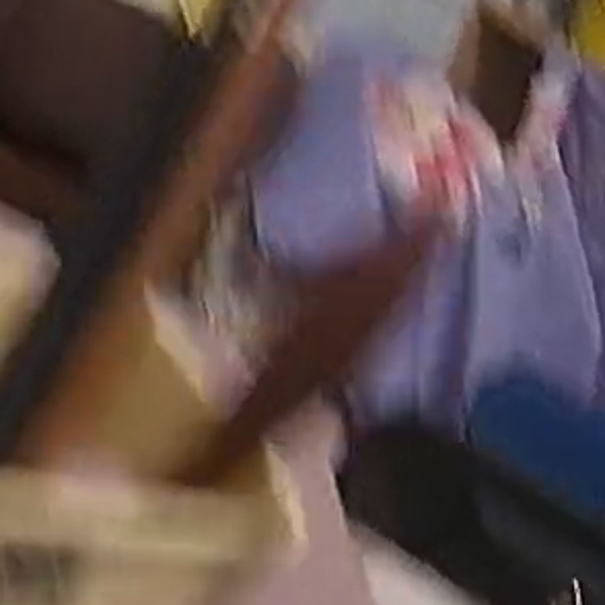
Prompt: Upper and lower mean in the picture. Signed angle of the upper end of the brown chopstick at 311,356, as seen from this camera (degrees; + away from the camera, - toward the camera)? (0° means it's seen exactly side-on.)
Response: -14

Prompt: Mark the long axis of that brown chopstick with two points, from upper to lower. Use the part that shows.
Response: 431,214 and 185,492

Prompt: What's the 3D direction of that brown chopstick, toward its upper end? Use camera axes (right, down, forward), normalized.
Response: [0.66, -0.72, -0.21]

